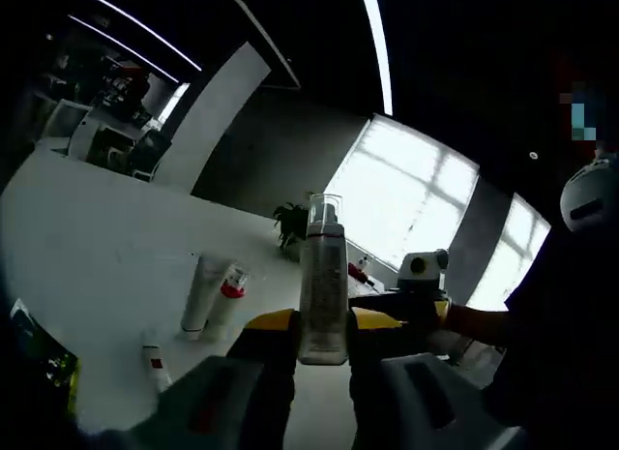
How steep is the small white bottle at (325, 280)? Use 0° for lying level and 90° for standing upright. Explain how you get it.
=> Ends: lower (325, 364); upper (324, 194)
Axis, upper to lower (right, down, forward): [-0.02, 0.85, -0.52]
Up: [0.51, -0.85, -0.10]
Result: 43 deg
